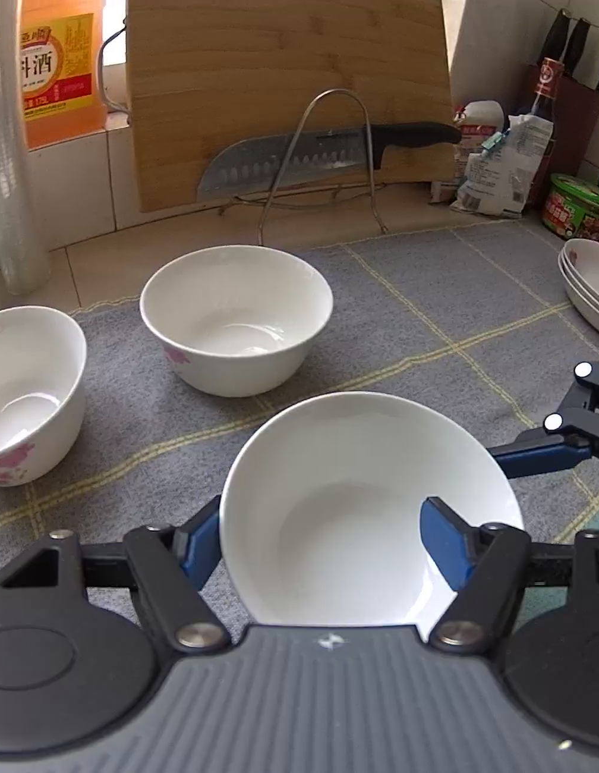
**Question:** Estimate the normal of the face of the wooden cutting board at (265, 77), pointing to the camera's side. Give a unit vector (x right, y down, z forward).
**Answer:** (0.50, 0.34, -0.79)

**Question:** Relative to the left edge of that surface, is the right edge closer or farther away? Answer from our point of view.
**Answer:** Farther away

